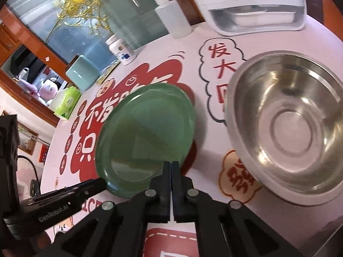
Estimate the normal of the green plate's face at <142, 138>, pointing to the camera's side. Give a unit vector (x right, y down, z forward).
[-0.42, -0.42, -0.81]

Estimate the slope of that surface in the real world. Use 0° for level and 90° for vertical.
3 deg

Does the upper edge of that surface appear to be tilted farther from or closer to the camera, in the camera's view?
farther

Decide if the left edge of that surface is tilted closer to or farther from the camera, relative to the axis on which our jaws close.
farther

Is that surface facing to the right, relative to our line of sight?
no

